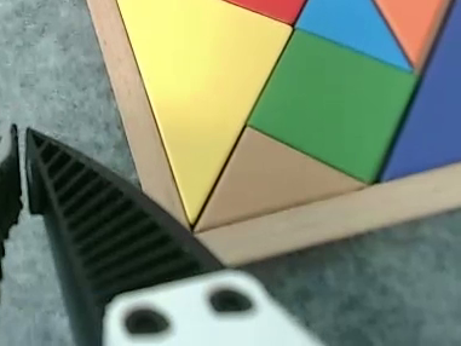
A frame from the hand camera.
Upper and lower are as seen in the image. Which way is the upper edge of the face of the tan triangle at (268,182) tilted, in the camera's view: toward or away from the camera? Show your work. Normal (right, down, forward): (0.05, -0.20, -0.98)
Result: Away from the camera.
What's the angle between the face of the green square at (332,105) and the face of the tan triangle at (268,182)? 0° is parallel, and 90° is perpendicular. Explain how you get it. Normal (right, down, forward): (0.05, -0.22, -0.97)
Other normal: (0.05, -0.20, -0.98)
Result: 1°.
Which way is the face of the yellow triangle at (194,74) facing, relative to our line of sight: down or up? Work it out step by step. Normal (right, down, forward): (0.03, -0.21, -0.98)
Result: Up.
